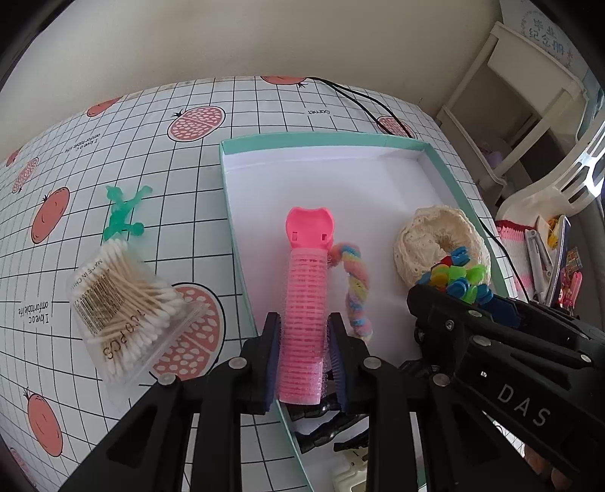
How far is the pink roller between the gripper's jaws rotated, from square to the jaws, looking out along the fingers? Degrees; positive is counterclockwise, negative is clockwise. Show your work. Ends: upper (312, 207); lower (299, 404)
Axis, lower to upper (right, down, forward): [0.07, -0.93, 0.35]
Fingers: [-0.01, -0.21, 0.98]
Result: -5
